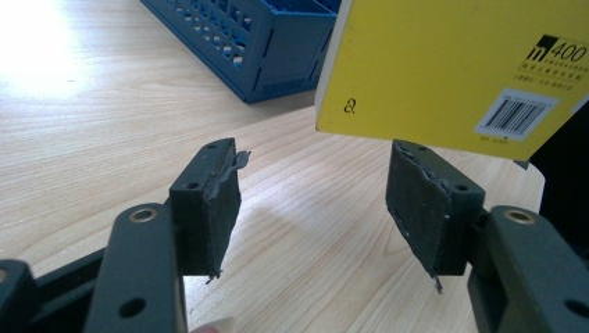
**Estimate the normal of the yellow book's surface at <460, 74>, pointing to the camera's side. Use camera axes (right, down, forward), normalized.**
x=0.01, y=0.65, z=-0.76

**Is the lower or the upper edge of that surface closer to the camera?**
The upper edge

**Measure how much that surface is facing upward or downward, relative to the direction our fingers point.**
Downward by 23°

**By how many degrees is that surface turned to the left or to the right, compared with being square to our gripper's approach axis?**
0°

